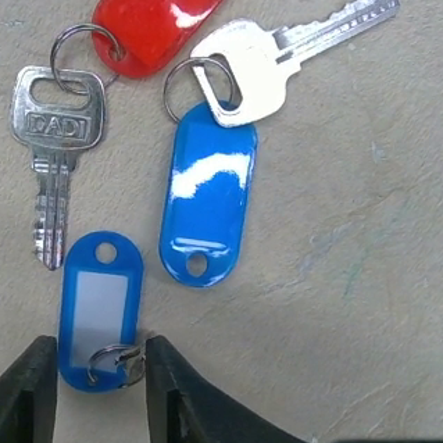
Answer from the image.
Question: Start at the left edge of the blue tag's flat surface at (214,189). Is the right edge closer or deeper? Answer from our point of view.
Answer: Deeper

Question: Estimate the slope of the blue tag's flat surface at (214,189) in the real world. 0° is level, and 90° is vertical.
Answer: 8 degrees

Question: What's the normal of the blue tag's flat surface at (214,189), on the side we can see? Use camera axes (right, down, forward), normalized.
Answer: x=0.26, y=0.06, z=-0.96

